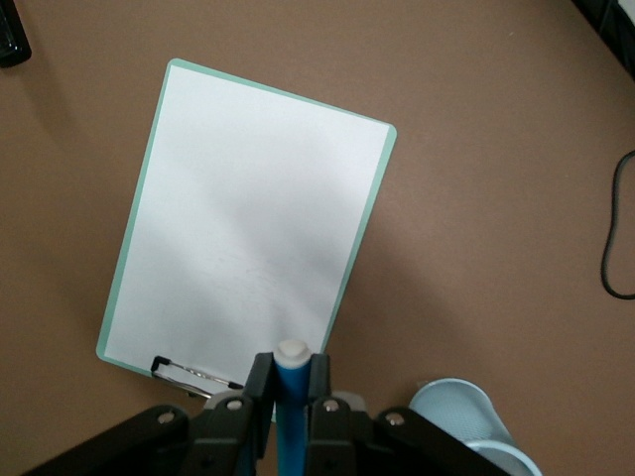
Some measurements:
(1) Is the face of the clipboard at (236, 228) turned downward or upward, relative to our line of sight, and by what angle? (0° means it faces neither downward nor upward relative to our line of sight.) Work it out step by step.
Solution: Normal (right, down, forward): x=-0.10, y=0.10, z=-0.99
Result: down by 4 degrees
